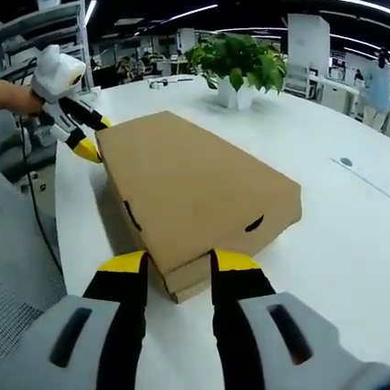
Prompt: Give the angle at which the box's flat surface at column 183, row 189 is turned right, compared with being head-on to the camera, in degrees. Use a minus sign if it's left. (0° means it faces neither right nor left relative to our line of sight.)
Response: -5

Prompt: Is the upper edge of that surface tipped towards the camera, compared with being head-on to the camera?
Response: No

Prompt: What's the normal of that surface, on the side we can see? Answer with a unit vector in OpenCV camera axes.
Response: [-0.02, -0.72, -0.69]

